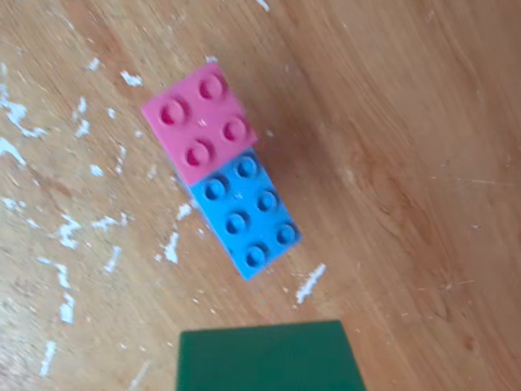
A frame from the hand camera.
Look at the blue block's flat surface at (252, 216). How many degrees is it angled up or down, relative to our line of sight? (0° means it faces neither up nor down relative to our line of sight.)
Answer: down by 14 degrees
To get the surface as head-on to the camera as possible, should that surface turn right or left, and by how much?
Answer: turn it left by 14 degrees
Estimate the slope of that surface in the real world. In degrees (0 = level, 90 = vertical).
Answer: 6 degrees
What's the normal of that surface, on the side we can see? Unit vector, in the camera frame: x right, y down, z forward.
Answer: [0.26, 0.19, -0.95]
